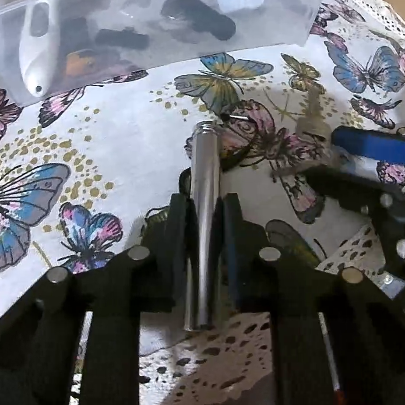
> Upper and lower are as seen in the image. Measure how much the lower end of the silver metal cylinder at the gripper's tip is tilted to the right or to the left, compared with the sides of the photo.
2° to the left
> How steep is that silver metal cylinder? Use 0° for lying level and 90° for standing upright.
4°
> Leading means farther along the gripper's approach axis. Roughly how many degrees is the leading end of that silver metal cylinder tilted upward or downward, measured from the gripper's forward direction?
42° upward
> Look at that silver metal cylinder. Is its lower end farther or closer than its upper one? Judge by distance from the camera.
Closer
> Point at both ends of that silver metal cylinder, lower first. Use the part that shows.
[200, 330] and [208, 121]
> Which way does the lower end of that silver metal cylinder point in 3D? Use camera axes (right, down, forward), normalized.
[-0.04, 0.95, -0.32]
